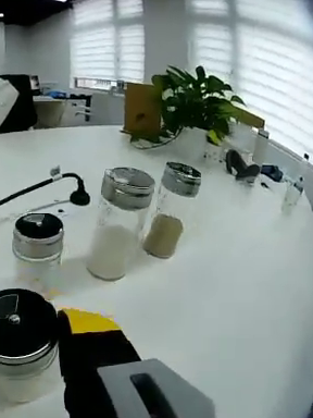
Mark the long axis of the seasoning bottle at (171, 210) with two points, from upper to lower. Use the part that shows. (184, 164) and (155, 256)
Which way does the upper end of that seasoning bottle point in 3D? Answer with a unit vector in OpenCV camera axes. [0.27, -0.86, -0.43]
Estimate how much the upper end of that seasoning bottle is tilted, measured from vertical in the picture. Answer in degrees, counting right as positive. 18
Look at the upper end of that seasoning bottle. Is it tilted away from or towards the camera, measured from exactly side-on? Towards.
